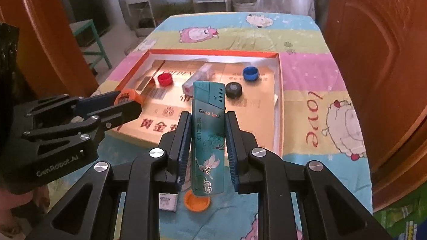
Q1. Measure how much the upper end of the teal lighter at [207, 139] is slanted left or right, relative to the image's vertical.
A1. 1° right.

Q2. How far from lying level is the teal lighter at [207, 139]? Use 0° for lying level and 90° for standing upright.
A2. 28°.

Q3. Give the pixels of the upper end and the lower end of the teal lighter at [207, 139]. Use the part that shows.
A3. [208, 81] and [207, 196]

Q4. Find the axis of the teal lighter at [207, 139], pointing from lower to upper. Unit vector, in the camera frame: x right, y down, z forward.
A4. (0.01, -0.99, 0.15)

